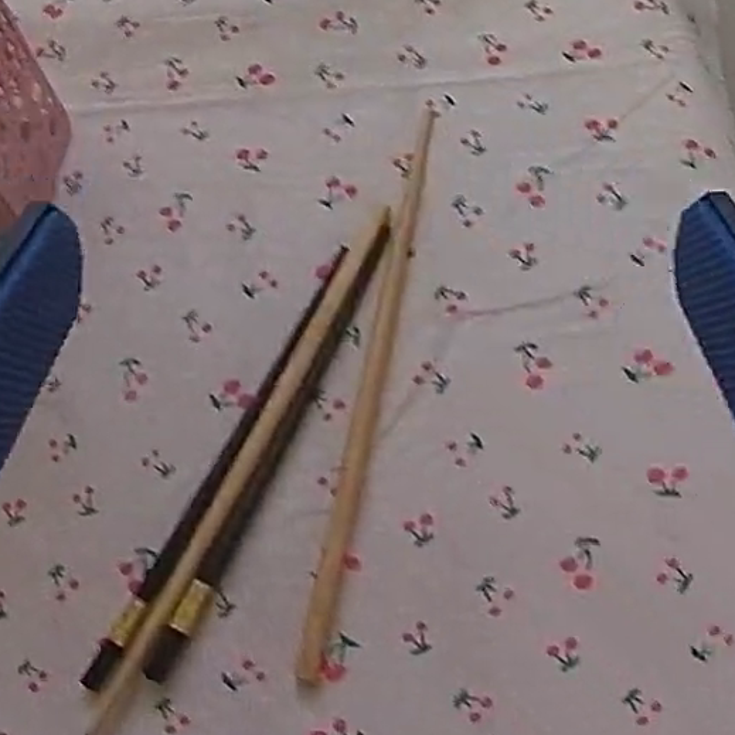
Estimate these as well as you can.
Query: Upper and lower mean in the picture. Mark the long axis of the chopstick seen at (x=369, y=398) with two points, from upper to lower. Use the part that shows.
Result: (x=430, y=105) and (x=302, y=684)
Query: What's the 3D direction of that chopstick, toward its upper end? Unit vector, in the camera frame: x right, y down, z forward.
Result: x=0.20, y=-0.93, z=0.32
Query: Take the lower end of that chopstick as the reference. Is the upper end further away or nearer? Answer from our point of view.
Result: Further away.
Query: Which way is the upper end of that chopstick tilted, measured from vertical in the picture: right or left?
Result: Right.
